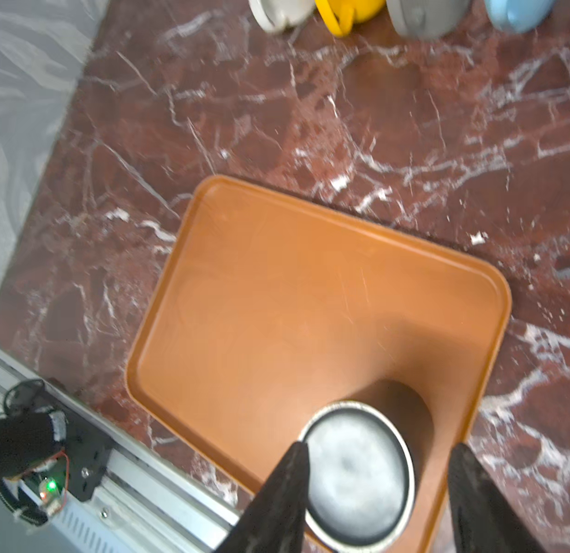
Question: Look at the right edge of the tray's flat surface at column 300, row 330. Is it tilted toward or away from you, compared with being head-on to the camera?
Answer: toward

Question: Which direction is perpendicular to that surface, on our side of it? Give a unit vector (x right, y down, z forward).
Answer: [-0.55, -0.18, -0.81]

